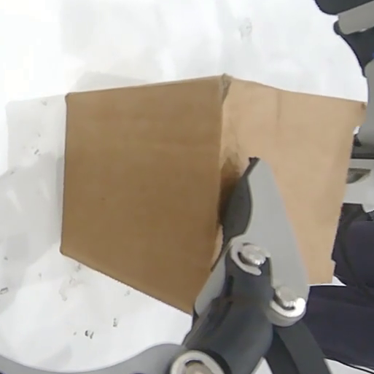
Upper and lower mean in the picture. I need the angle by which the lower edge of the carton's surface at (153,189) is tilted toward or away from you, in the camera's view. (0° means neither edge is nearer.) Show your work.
Normal (right, down, forward): x=-0.54, y=0.08, z=-0.84
Result: 6 deg away.
